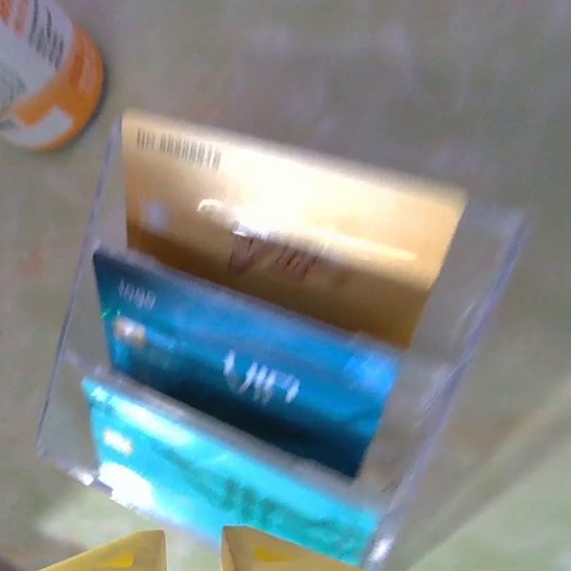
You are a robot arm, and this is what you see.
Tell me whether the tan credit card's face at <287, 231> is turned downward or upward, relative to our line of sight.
down
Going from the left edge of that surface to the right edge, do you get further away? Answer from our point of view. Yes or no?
no
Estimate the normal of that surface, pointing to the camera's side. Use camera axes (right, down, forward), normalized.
x=-0.40, y=0.46, z=-0.80
